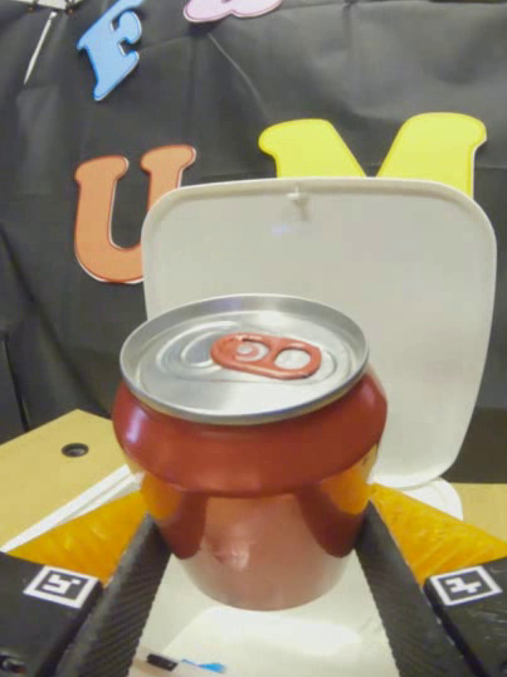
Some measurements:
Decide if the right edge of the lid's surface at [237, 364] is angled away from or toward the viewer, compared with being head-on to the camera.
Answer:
toward
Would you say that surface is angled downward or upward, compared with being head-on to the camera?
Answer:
up
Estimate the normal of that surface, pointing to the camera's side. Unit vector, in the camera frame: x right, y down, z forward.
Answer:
(-0.08, -0.80, -0.60)
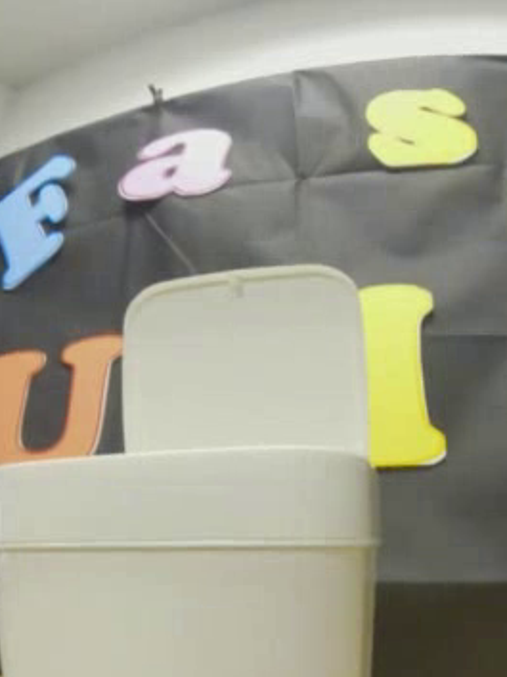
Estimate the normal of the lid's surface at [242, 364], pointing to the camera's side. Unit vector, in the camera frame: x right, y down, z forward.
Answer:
(-0.25, -0.31, -0.92)
